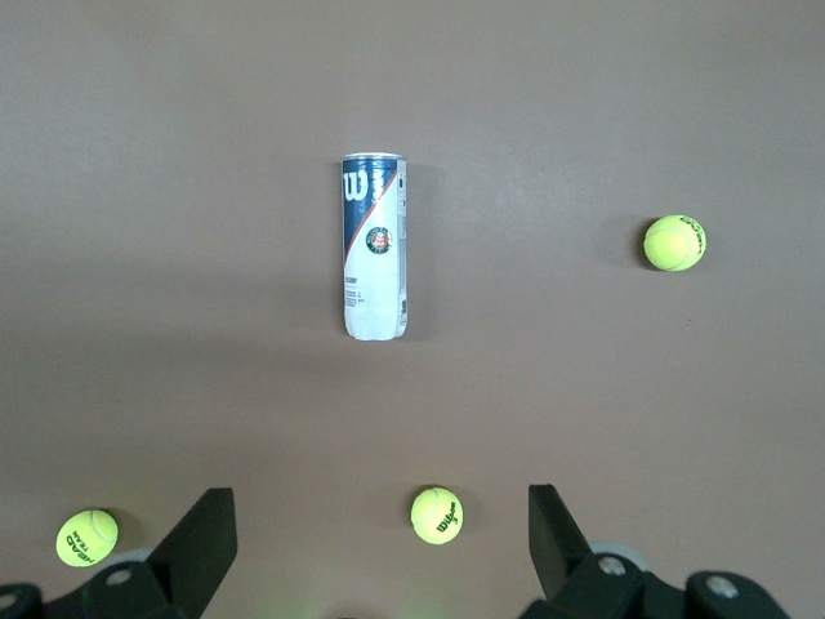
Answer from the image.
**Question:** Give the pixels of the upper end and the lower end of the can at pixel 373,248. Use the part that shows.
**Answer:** 367,152 and 378,340

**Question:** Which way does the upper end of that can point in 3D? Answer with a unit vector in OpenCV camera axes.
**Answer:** x=-0.04, y=-0.98, z=-0.19

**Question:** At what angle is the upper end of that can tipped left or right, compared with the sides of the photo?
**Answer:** 3 degrees left

